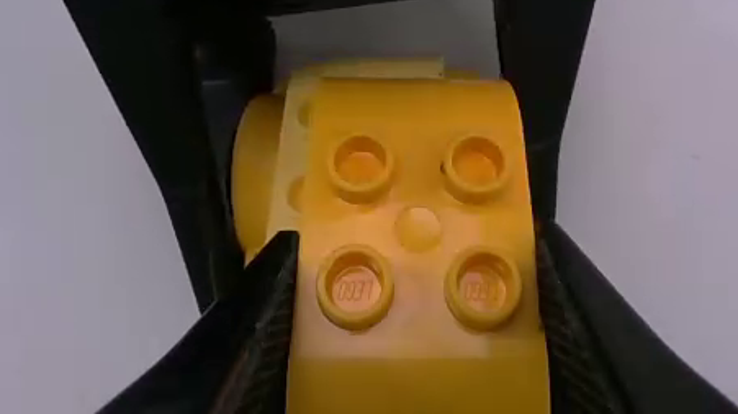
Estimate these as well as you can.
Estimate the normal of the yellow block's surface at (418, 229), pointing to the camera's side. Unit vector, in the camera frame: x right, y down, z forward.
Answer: x=-0.06, y=-0.36, z=-0.93
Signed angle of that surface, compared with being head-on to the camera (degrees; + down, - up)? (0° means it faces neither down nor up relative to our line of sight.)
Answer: -19
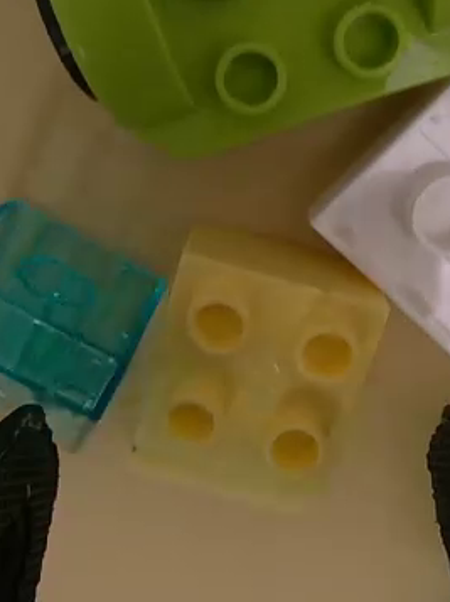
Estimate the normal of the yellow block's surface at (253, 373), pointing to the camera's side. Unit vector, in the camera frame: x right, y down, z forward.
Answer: x=-0.09, y=0.34, z=-0.94
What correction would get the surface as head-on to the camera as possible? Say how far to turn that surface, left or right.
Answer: Turn it right by 3 deg
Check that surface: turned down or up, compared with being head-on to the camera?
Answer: Down
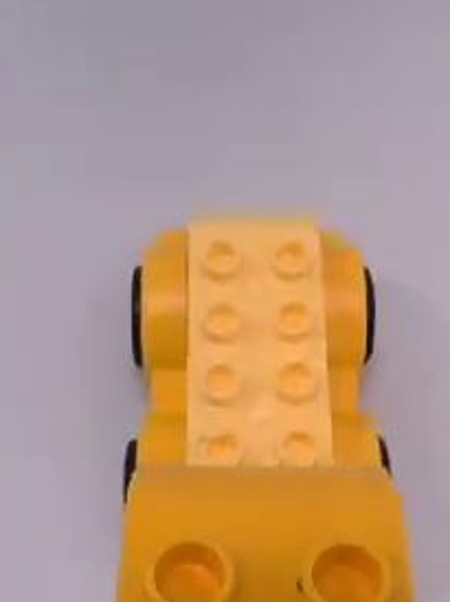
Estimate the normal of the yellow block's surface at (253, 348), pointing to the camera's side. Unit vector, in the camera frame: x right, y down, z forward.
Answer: x=-0.01, y=-0.50, z=-0.87
